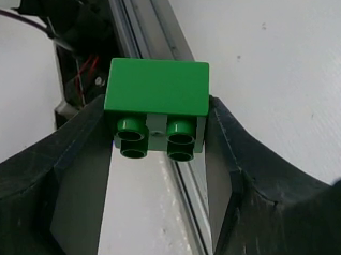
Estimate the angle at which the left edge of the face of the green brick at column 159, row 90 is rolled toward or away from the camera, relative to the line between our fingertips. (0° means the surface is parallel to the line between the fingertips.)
0°
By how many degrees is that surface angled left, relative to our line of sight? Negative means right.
3
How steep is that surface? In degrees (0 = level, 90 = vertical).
36°
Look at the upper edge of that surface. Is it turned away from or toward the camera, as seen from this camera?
away from the camera
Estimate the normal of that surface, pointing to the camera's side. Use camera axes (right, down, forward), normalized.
[-0.02, -0.26, -0.96]
